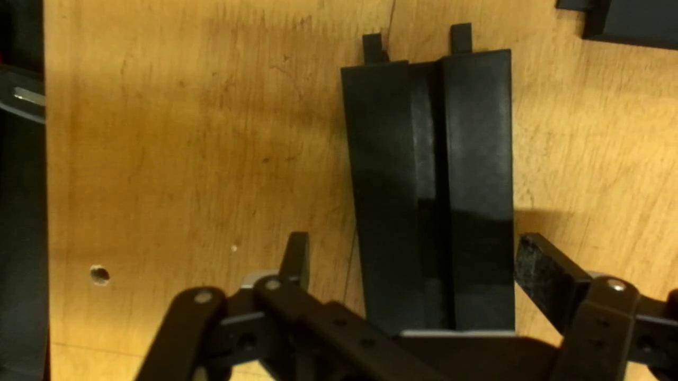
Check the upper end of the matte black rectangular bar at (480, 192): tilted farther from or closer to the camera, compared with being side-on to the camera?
closer to the camera
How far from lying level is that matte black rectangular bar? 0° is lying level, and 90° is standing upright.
2°
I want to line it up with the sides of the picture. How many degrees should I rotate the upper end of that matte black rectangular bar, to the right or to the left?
turn it to the right by 1°
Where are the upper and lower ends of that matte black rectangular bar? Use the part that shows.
(478, 52) and (483, 332)
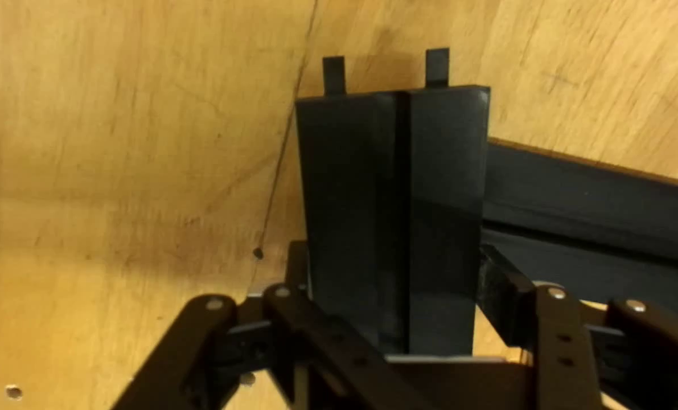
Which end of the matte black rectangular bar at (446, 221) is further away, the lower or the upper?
the lower end
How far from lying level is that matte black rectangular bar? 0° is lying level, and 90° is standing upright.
1°
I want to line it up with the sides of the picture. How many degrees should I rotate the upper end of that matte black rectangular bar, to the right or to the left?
turn it to the left by 3°
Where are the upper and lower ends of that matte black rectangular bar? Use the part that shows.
(454, 86) and (438, 356)
